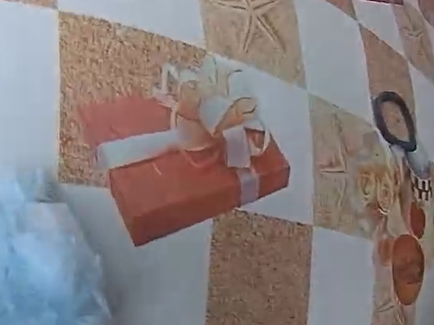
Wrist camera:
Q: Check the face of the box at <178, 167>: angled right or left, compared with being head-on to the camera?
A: Right.
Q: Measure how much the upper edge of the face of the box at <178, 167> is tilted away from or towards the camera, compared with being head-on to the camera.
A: 10° away from the camera.
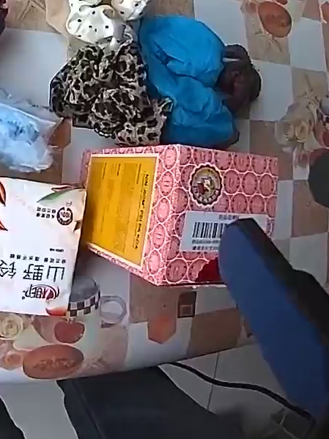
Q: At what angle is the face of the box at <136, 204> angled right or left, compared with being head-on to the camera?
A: 62° left.
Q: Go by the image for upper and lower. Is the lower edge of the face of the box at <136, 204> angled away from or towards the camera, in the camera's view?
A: Towards the camera.
